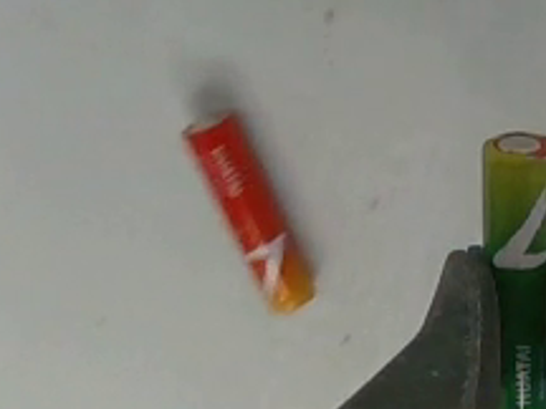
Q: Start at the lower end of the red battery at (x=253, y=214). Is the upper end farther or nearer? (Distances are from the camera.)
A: Nearer
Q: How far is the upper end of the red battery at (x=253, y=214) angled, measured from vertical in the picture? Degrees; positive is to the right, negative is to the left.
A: -26
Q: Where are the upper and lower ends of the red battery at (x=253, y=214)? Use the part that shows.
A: (x=208, y=120) and (x=298, y=308)
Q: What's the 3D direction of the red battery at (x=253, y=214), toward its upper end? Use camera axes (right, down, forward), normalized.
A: x=-0.39, y=-0.85, z=-0.34
